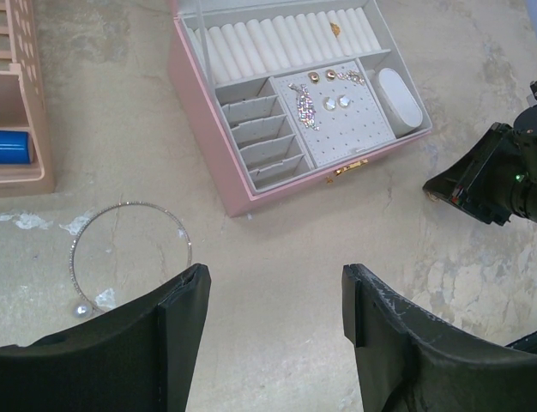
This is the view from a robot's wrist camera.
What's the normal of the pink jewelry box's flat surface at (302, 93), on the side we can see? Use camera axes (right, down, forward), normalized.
(0.29, -0.30, -0.91)

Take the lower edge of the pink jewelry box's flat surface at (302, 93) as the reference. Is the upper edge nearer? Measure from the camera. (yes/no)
No.

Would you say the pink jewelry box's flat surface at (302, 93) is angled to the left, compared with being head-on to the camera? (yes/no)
No.

